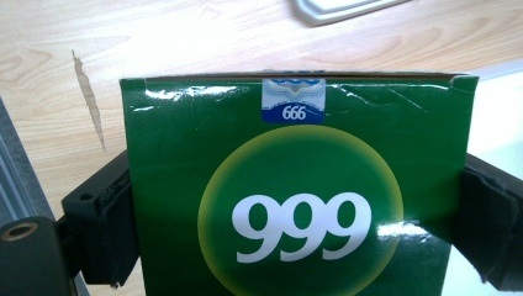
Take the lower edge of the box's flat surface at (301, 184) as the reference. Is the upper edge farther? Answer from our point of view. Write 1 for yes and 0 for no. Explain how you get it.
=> Normal (right, down, forward): x=0.04, y=0.22, z=-0.98
Result: 0
